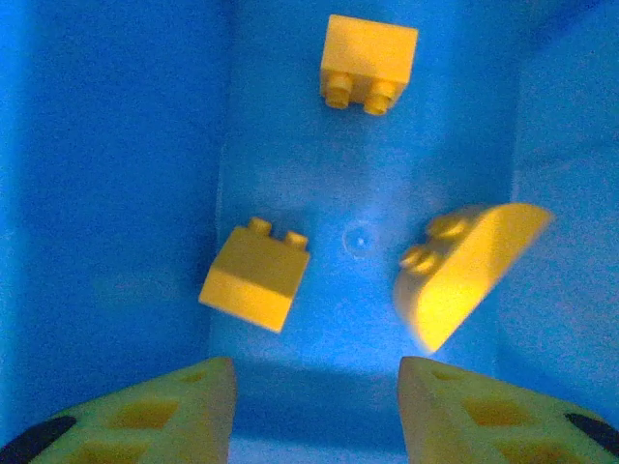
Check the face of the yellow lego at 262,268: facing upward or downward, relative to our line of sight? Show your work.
Normal (right, down, forward): [0.28, -0.66, -0.70]
Result: up
